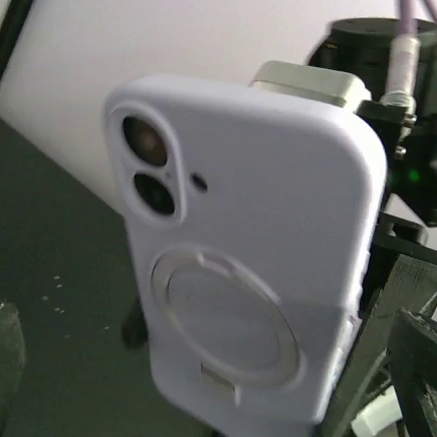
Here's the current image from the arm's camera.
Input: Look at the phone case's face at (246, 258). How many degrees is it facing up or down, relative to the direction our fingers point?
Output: down by 8 degrees
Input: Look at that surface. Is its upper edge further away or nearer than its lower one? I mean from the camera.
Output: nearer
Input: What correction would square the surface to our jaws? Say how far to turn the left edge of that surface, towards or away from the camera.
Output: turn it towards the camera by 28 degrees
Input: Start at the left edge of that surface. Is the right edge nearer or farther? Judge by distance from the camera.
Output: nearer
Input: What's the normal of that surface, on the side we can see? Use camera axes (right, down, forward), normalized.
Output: [-0.46, 0.52, -0.72]
